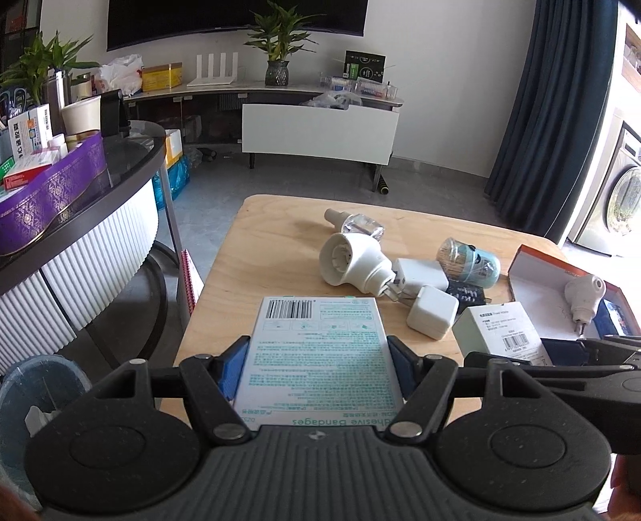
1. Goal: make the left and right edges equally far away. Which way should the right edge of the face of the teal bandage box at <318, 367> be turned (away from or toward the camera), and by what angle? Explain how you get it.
Normal (right, down, forward): (0.04, -0.87, -0.50)
Result: turn it 3 degrees toward the camera
